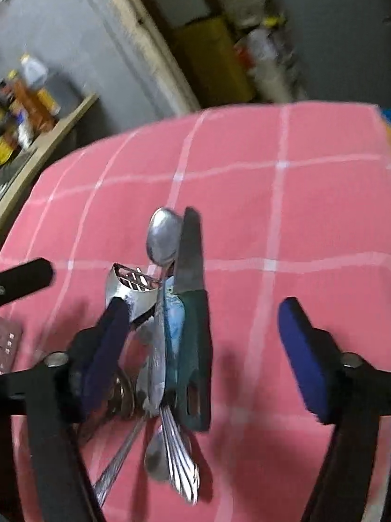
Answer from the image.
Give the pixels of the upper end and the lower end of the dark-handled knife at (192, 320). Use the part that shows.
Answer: (189, 207) and (195, 431)
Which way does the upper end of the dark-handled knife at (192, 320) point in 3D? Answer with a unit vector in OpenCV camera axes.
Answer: [-0.03, -0.79, 0.61]
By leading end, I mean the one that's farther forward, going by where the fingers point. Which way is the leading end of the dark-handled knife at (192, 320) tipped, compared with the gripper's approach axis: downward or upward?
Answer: Up.
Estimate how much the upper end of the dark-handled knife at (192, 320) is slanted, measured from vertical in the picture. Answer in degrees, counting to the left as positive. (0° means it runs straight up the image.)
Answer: 2
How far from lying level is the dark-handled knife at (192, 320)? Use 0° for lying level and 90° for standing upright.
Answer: 2°.
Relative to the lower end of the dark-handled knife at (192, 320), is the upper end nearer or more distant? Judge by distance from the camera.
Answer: More distant.
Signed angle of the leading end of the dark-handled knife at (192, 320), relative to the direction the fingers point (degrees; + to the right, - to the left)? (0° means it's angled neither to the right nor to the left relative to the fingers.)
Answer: -3
